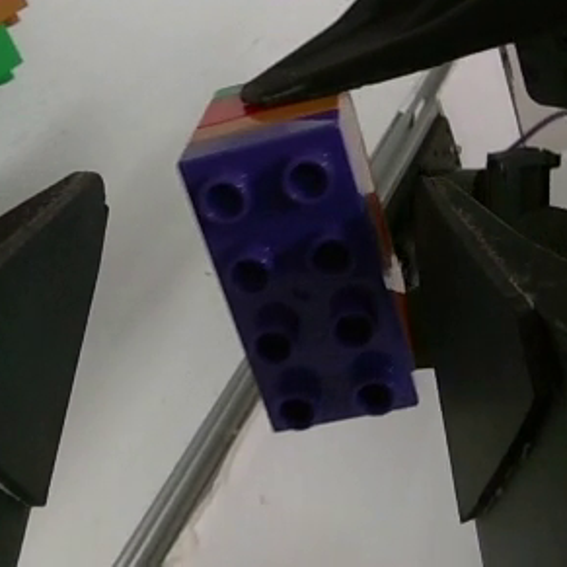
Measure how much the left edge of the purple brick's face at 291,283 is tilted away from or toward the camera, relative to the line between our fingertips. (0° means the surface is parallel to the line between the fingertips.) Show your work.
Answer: Normal (right, down, forward): (-0.02, 0.48, -0.88)
Line between the fingertips: (1.00, 0.00, -0.01)
Result: 0 deg.
